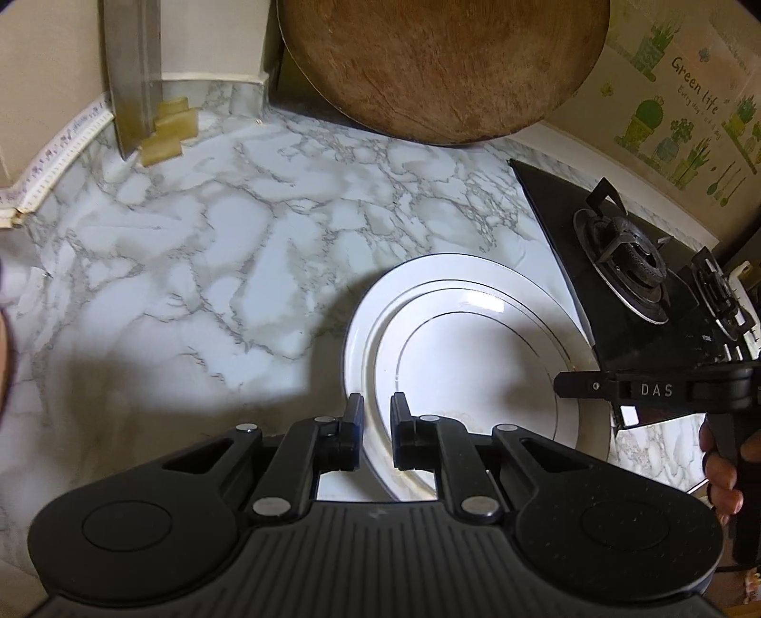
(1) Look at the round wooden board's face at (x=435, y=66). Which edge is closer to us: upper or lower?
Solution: Upper
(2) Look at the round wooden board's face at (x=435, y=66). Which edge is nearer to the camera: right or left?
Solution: Left
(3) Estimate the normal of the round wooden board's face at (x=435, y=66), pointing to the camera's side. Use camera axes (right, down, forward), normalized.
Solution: x=0.11, y=0.86, z=-0.50
